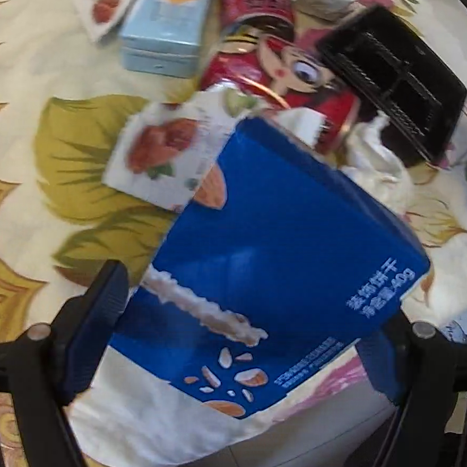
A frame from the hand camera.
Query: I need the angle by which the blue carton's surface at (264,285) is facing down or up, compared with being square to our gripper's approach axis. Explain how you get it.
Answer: Normal (right, down, forward): x=-0.21, y=0.45, z=-0.87
Fingers: x=-0.02, y=-0.41, z=0.91
Result: down by 3 degrees
